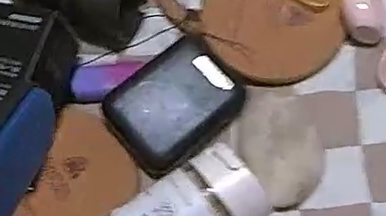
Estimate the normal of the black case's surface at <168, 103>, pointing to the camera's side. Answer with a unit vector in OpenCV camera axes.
[0.03, -0.26, -0.97]
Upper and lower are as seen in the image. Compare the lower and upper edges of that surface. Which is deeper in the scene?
the upper edge
